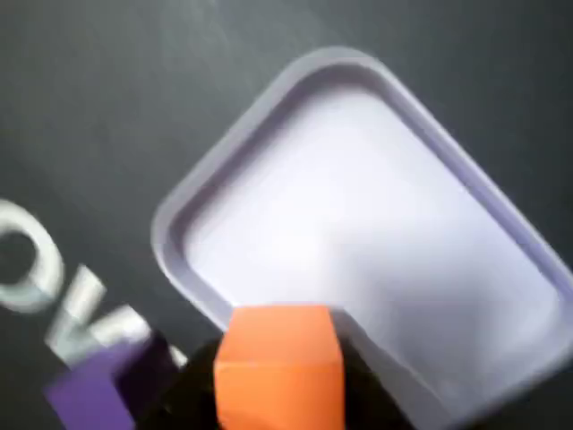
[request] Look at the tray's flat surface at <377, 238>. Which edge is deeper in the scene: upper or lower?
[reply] Lower.
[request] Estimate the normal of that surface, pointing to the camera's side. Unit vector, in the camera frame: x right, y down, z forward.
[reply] (-0.10, 0.23, -0.97)
